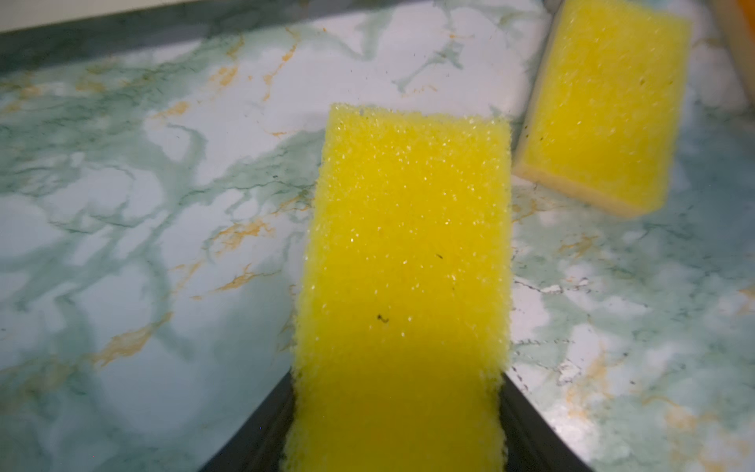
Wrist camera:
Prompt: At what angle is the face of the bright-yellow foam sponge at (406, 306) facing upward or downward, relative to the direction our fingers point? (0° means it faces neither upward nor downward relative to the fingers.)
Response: 39° up

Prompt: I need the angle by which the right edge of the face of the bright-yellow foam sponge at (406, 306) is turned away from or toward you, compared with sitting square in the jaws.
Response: 0°

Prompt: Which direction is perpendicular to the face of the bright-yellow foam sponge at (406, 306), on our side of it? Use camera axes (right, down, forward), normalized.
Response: (-0.05, -0.16, -0.99)

